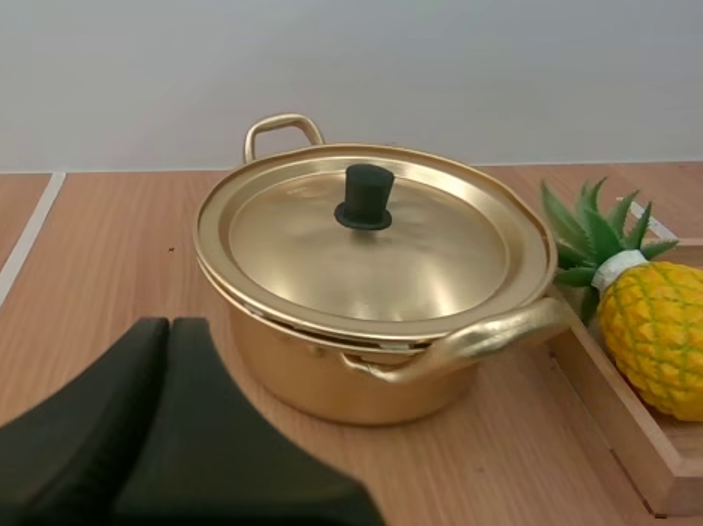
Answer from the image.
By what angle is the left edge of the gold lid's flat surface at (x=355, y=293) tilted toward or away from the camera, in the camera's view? 6 deg toward the camera
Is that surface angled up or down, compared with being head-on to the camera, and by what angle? 51 deg up
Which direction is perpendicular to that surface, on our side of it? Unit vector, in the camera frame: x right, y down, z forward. x=0.05, y=-0.80, z=-0.59
